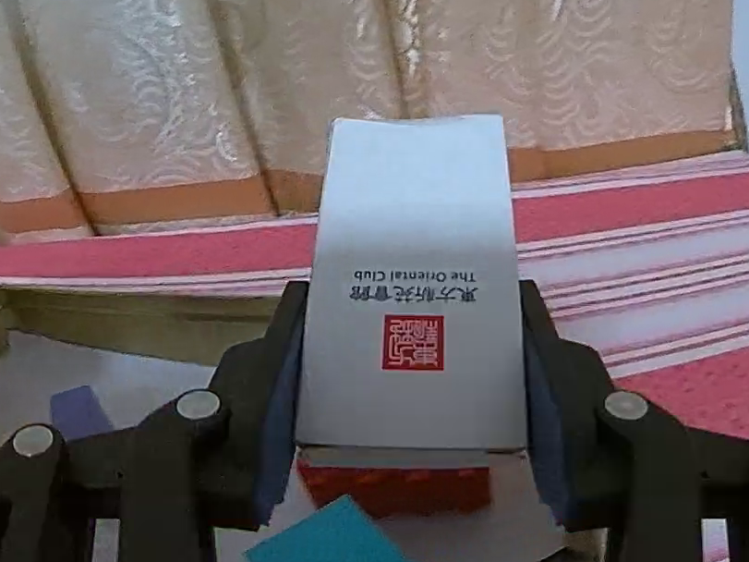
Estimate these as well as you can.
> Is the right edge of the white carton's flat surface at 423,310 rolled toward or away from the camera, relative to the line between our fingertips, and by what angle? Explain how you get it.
Normal (right, down, forward): [-0.12, -0.40, -0.91]
Line between the fingertips: [1.00, 0.01, -0.05]
Result: 5 deg toward
